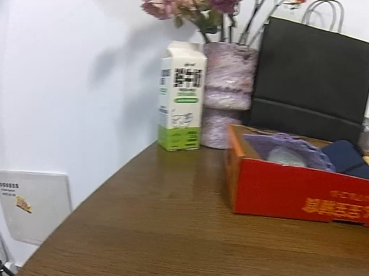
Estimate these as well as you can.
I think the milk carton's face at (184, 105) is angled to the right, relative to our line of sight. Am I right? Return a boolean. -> true
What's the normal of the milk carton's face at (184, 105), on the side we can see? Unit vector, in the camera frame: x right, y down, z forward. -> (0.38, 0.22, -0.90)
